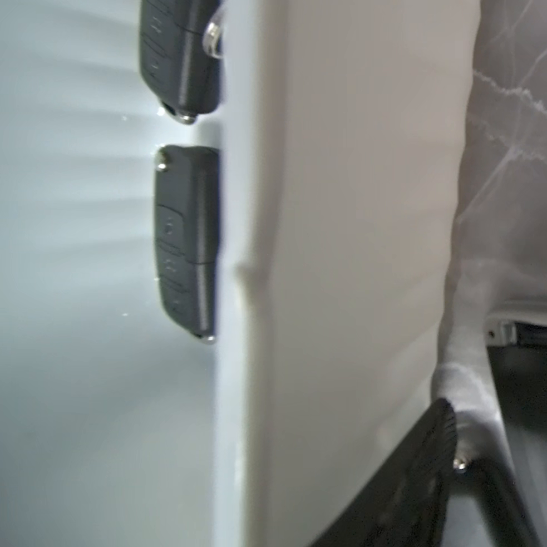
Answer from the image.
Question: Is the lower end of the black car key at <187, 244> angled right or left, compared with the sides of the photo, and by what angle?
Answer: Right by 2 degrees.

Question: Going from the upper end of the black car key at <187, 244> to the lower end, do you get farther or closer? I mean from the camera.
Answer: Farther.

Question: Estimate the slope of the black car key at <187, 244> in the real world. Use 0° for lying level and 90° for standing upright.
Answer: 1 degree.

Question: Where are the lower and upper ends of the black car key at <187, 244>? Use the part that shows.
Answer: <190, 344> and <183, 145>

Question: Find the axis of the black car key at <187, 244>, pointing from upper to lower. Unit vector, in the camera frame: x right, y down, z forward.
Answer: x=0.05, y=0.96, z=0.29

